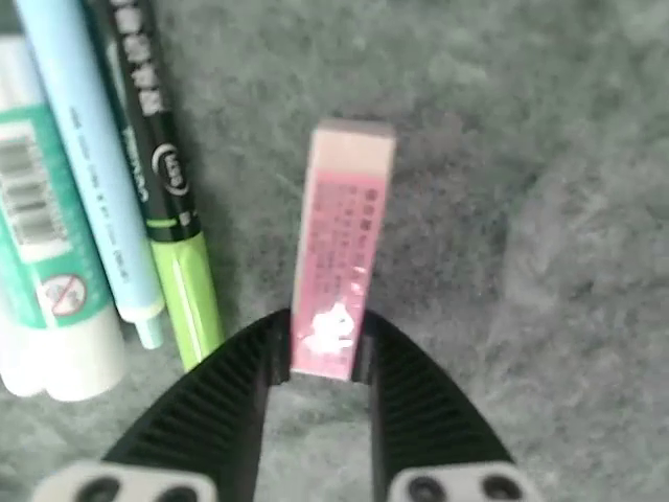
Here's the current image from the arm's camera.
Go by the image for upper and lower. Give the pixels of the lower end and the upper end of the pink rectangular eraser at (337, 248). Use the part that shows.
(317, 376) and (356, 120)

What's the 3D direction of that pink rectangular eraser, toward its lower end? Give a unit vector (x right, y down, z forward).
[-0.14, 0.91, 0.38]

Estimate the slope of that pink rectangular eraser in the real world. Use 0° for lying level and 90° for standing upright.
2°

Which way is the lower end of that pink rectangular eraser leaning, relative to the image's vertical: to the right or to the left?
left

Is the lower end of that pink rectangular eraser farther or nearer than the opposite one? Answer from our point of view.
farther

